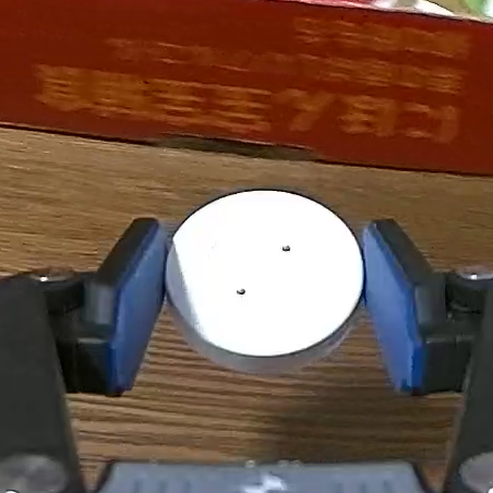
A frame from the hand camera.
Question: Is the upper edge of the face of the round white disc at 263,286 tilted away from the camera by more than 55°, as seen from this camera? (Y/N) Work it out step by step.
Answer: Normal (right, down, forward): [-0.02, -0.54, -0.84]
Result: N

